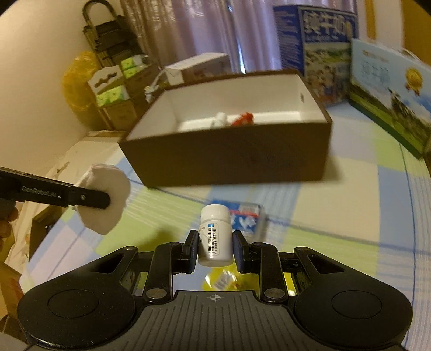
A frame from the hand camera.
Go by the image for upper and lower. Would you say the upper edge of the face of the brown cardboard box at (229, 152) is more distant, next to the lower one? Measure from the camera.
nope
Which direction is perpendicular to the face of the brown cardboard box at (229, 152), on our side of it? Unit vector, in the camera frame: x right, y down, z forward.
[-0.14, 0.72, -0.68]
